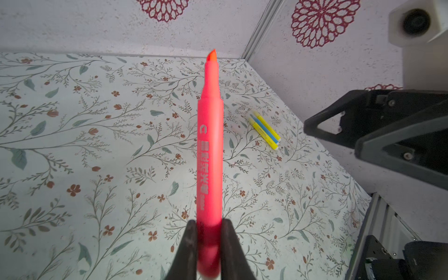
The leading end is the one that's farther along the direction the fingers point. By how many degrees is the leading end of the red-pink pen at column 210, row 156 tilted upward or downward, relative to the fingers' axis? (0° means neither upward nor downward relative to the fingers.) 62° up.
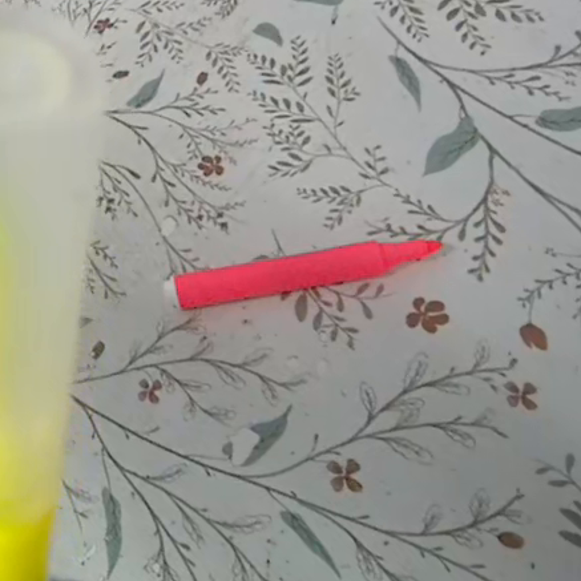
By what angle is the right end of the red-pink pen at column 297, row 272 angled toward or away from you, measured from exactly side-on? 6° away.
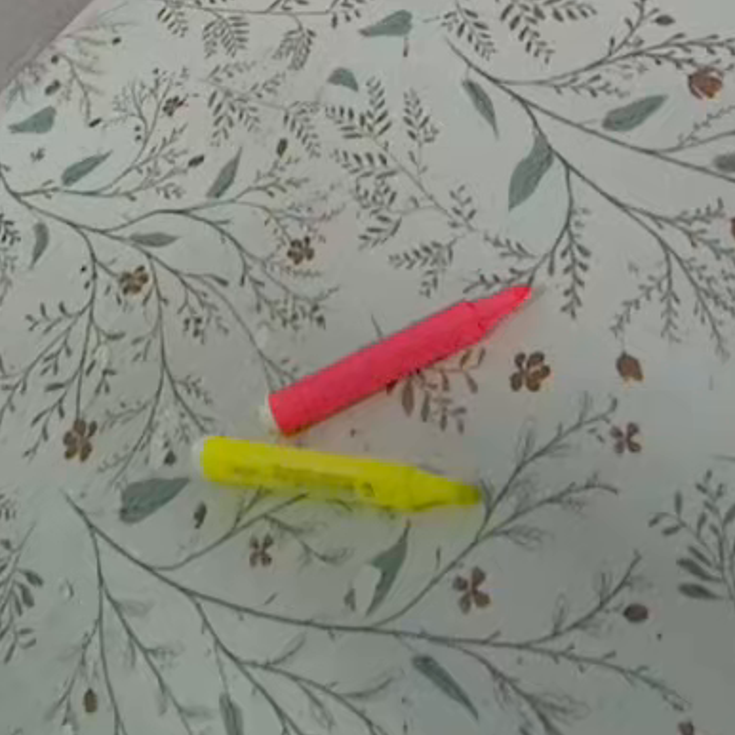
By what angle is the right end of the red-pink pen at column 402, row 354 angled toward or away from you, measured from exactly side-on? 3° toward.
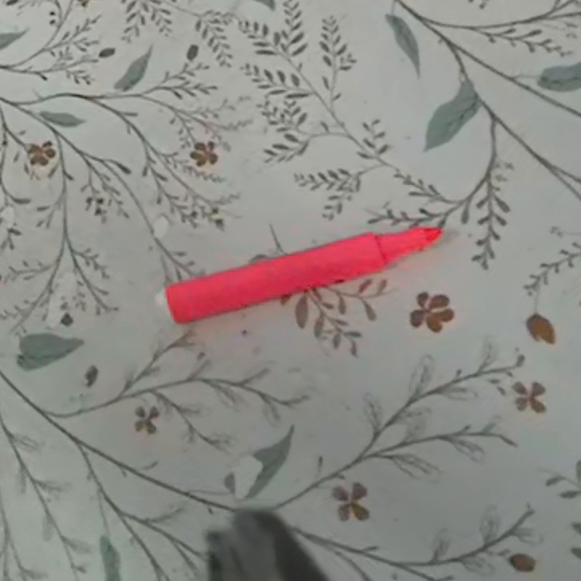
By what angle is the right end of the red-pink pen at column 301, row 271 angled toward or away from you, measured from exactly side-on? 2° toward.
